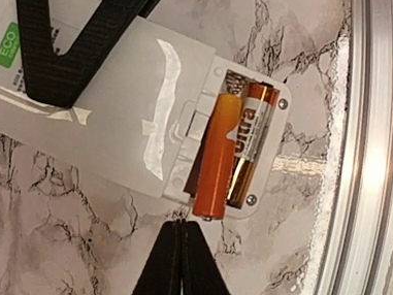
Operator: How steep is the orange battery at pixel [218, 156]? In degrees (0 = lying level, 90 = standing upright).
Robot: 12 degrees
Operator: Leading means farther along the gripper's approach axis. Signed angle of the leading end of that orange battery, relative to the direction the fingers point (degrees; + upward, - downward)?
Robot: 38
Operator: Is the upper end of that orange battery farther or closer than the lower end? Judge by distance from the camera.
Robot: farther
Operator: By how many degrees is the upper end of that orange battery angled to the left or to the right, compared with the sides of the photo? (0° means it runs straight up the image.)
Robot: 10 degrees to the right
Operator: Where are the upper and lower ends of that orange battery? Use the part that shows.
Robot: [228, 93] and [207, 219]
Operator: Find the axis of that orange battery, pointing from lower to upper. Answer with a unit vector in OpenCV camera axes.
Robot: (0.18, -0.96, 0.22)
